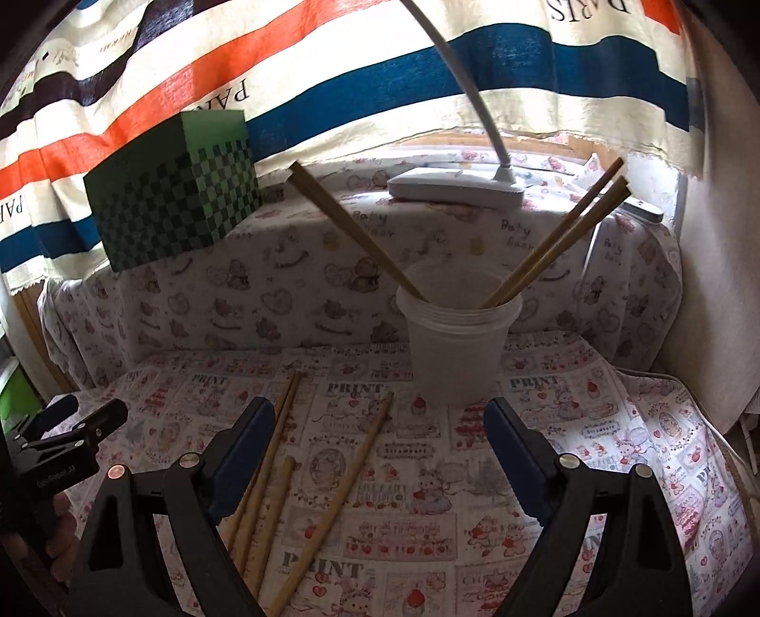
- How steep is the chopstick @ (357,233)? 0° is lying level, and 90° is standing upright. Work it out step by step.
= Ends: right (424,303); left (289,167)
Axis, left to right (right, down, forward): x=0.65, y=0.60, z=0.46
Up: x=-0.09, y=-0.84, z=-0.53
Result: 54°
